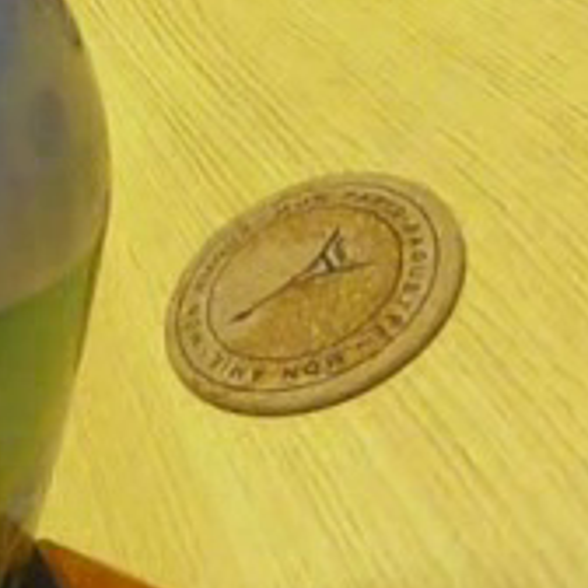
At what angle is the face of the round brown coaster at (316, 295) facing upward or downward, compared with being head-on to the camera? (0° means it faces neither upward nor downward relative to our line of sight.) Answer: 39° upward
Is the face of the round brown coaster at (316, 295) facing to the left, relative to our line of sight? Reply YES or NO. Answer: YES
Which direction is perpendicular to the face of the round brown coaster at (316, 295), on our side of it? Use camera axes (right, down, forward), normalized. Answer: (-0.40, -0.59, -0.70)
